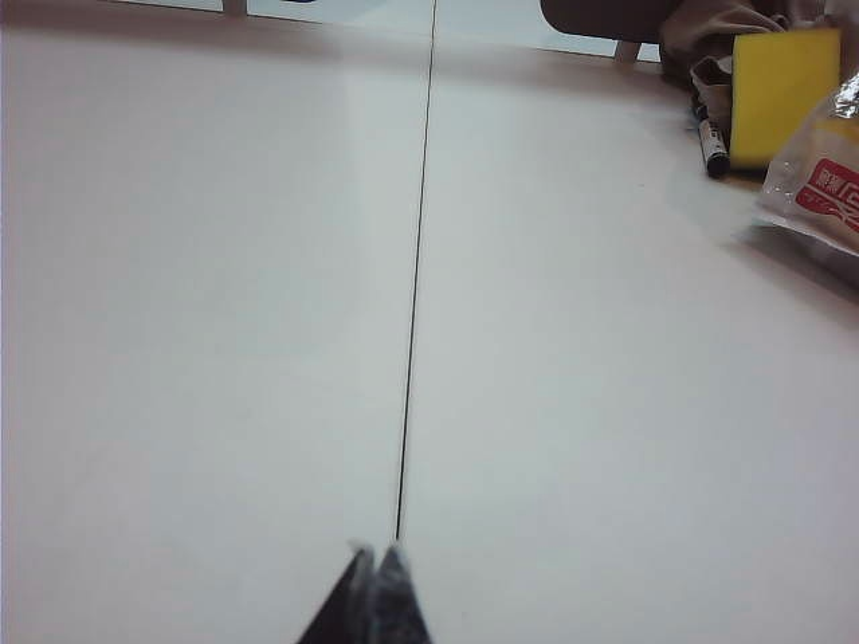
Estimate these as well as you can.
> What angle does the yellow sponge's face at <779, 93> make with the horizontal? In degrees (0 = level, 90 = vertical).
48 degrees
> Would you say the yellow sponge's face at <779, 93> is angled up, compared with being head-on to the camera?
yes
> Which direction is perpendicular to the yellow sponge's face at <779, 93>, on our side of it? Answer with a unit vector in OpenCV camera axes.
(-0.39, -0.15, -0.91)
